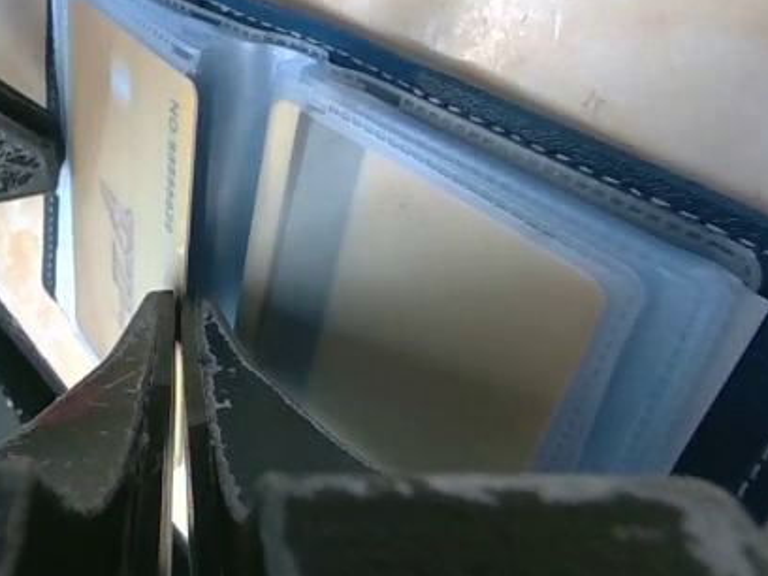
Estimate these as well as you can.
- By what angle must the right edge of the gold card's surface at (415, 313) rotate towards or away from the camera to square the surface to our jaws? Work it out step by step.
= Normal (right, down, forward): x=-0.62, y=0.29, z=-0.73
Line between the fingertips: x=0.97, y=-0.01, z=0.23
Result: Turn it 51 deg away from the camera
